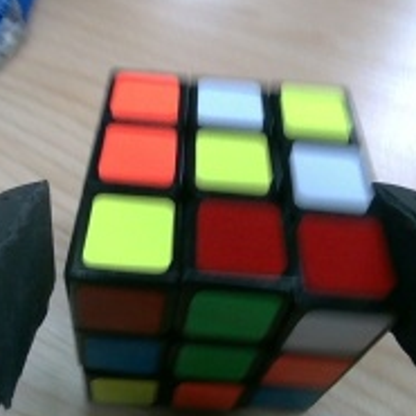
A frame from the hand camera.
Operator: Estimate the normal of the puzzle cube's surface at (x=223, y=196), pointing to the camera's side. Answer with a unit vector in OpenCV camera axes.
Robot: x=0.17, y=-0.61, z=-0.78
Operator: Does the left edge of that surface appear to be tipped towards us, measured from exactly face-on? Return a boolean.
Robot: true
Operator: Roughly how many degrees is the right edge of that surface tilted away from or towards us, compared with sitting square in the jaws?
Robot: 6° away from us
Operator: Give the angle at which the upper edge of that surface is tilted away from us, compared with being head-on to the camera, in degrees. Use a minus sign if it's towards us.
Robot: 40
